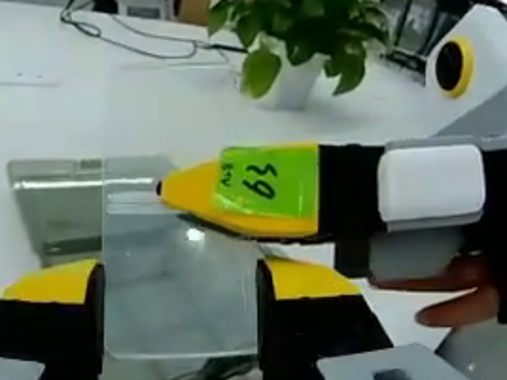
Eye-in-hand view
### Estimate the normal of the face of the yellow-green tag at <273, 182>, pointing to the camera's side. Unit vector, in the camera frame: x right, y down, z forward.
[-0.12, -0.11, -0.99]

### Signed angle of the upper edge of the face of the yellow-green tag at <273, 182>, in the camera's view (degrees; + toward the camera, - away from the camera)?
-7

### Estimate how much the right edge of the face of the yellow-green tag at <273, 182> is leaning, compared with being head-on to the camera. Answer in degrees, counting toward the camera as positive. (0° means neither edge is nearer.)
4

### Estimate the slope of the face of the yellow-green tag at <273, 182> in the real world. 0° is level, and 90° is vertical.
58 degrees

